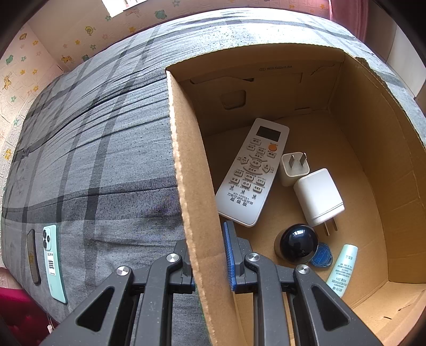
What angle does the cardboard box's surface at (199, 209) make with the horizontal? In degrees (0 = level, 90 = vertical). 76°
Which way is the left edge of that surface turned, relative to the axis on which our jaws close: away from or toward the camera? toward
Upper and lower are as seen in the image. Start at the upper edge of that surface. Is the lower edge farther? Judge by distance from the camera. no
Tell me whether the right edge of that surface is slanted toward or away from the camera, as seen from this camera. away
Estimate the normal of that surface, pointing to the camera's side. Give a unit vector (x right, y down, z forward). x=0.90, y=-0.36, z=-0.26
